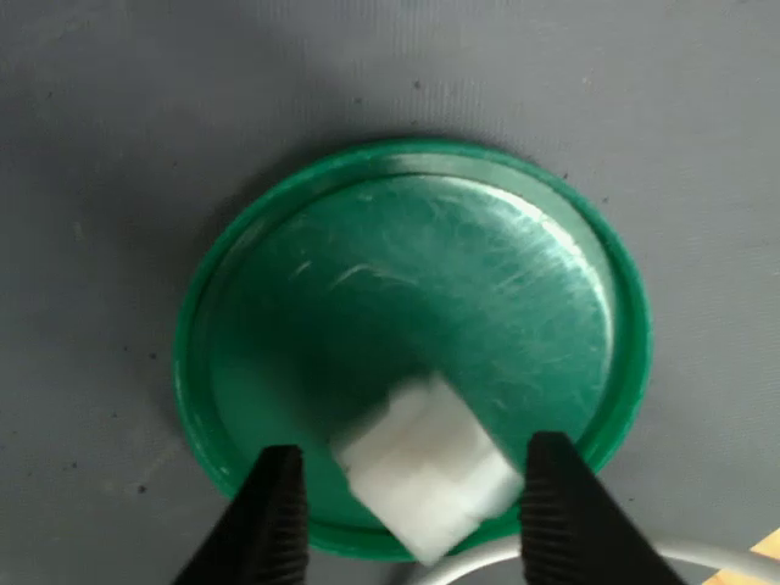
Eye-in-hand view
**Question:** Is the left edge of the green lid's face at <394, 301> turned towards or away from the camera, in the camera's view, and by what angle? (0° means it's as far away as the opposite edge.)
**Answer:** Towards by 2 degrees.

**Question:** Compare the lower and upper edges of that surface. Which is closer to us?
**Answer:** Upper.

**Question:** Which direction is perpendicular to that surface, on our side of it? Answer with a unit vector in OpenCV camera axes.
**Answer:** (0.03, 0.41, -0.91)

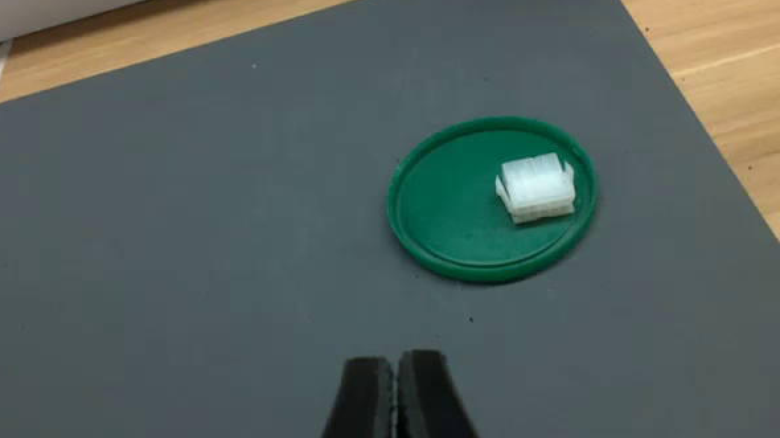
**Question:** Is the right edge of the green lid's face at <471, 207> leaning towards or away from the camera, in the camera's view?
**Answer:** Towards.

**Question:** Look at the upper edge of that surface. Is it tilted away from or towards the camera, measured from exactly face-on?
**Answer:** Away.

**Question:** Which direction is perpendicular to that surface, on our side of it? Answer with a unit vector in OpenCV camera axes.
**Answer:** (-0.25, -0.64, -0.73)

